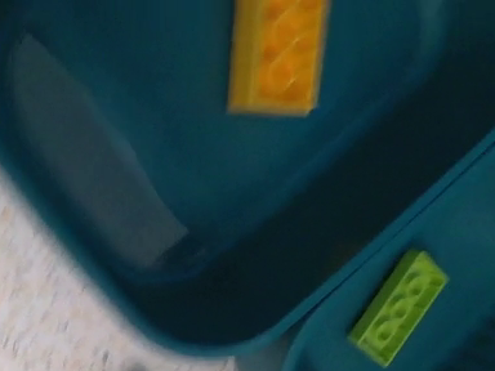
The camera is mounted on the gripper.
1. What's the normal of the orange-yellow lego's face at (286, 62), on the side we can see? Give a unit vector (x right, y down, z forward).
(0.45, 0.08, -0.89)
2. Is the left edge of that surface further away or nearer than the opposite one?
Nearer.
